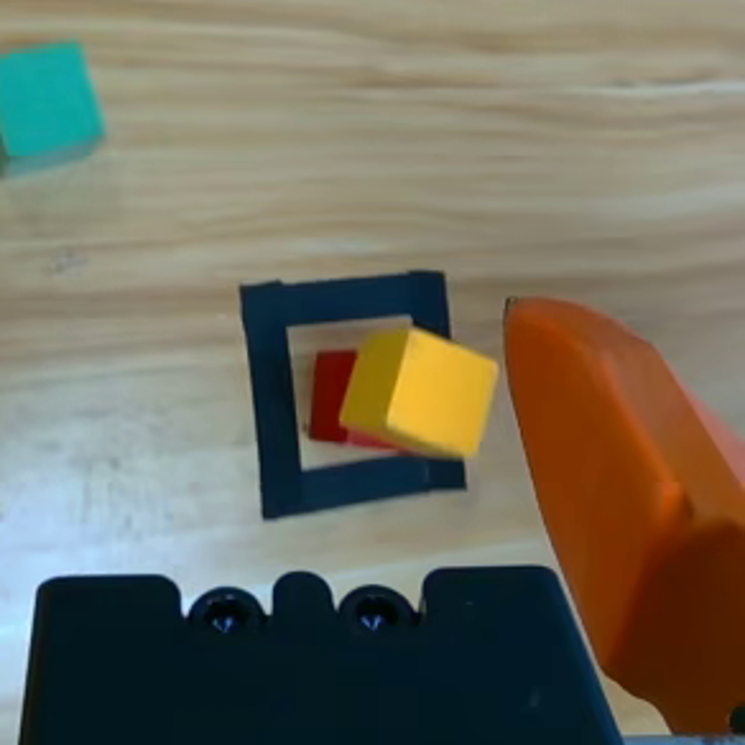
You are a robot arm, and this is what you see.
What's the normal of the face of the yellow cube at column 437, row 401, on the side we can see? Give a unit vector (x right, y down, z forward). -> [0.46, -0.02, -0.89]
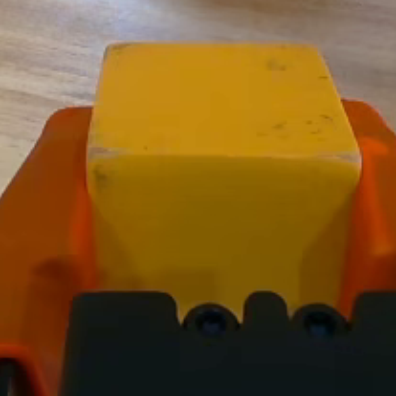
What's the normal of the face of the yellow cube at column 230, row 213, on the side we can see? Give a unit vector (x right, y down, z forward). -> [0.03, 0.57, -0.82]
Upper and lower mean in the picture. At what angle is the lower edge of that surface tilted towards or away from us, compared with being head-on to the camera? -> Away by 36°
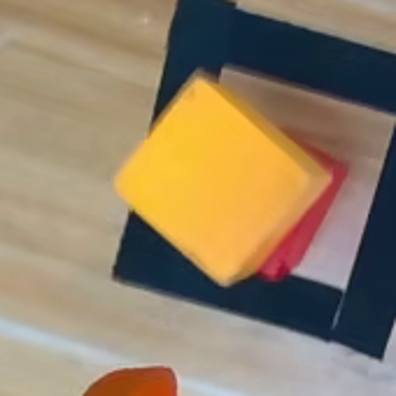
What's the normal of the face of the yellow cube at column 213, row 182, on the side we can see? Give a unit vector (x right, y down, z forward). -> [-0.28, 0.03, -0.96]
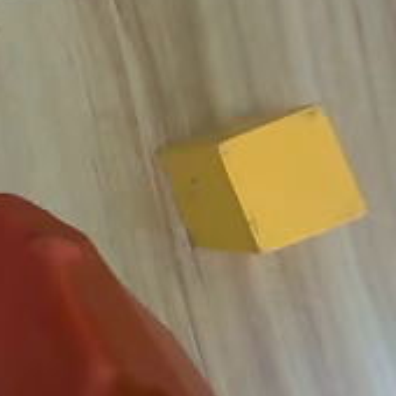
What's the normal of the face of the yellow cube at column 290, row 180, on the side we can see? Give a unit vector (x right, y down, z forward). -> [0.47, 0.00, -0.89]
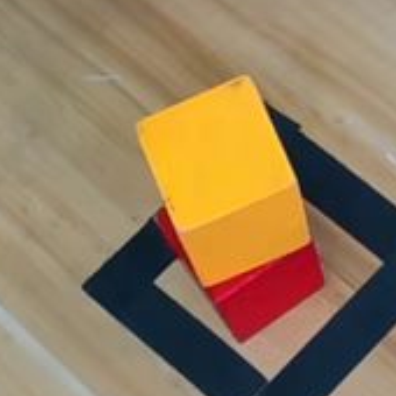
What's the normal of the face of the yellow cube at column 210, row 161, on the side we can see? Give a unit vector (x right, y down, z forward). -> [-0.22, -0.47, -0.86]
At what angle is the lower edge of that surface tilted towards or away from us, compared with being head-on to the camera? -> Towards by 31°
